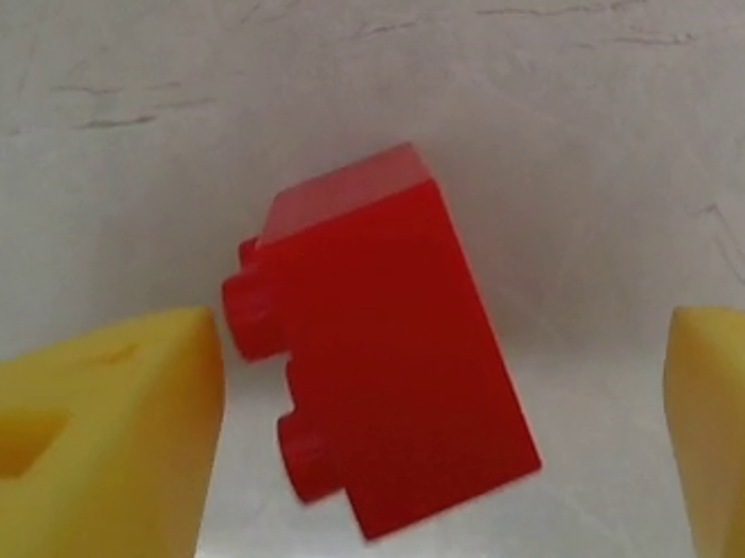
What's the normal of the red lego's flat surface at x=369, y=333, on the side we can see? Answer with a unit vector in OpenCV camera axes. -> (0.03, 0.30, -0.95)
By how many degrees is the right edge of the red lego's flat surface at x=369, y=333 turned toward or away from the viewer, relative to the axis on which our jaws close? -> 6° away
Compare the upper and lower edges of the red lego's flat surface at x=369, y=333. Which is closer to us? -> upper
